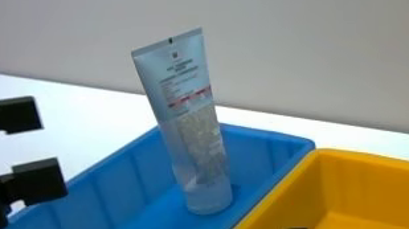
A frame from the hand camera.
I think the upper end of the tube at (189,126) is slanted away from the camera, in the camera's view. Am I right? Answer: No
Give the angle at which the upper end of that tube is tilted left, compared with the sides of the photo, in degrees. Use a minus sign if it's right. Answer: 16
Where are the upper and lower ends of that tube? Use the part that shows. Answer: (163,33) and (213,213)
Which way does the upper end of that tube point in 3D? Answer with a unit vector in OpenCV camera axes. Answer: x=-0.19, y=-0.86, z=-0.48
